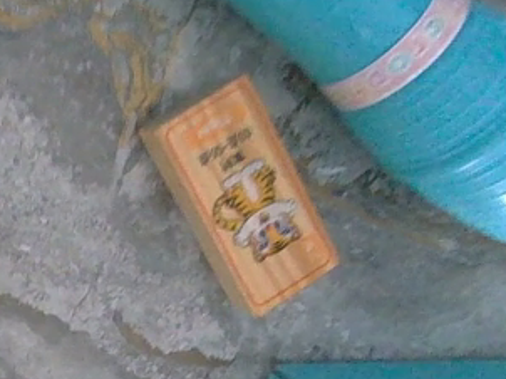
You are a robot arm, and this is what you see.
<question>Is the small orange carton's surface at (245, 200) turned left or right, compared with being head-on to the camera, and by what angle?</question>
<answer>Right by 28 deg</answer>
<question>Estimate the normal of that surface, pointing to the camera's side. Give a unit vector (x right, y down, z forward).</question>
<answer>x=0.47, y=0.09, z=-0.88</answer>
